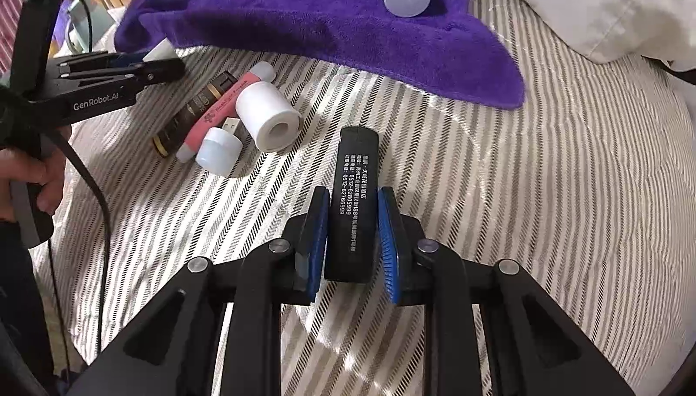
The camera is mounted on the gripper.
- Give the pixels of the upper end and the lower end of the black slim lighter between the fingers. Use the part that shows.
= <360, 126> and <345, 282>
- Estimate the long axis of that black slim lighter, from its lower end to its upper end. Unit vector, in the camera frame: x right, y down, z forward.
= [0.10, -0.95, 0.30]
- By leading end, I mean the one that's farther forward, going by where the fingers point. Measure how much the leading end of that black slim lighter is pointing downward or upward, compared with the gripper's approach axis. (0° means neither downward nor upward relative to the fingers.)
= upward by 42 deg
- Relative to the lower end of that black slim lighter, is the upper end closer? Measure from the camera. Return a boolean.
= false
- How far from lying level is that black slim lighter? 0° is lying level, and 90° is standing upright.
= 2 deg
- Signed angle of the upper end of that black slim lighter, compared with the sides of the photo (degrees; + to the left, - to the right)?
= -5
